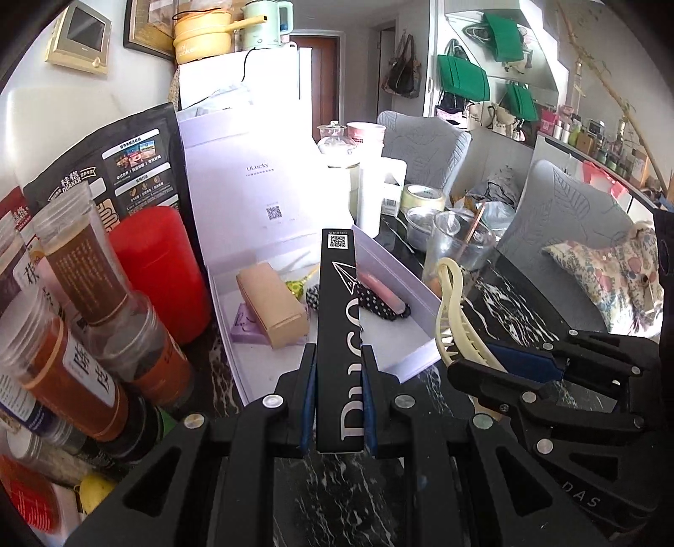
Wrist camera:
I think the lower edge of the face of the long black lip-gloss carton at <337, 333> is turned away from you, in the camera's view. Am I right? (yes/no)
No.
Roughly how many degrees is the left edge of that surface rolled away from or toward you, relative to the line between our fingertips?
0°.
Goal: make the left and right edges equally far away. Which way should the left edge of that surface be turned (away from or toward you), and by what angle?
Turn it away from me by 1°.
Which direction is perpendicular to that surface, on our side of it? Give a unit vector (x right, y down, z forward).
(0.02, -0.61, -0.79)
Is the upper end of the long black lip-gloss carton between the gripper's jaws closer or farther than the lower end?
Farther.
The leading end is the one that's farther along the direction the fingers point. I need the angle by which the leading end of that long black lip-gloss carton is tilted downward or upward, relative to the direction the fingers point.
Up by 40°.
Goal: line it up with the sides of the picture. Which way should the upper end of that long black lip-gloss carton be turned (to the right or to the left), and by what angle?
Turn it right by 1°.
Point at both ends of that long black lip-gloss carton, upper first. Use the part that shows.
<337, 229> and <339, 452>
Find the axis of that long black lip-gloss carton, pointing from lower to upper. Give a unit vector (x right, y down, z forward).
(-0.01, -0.80, 0.60)
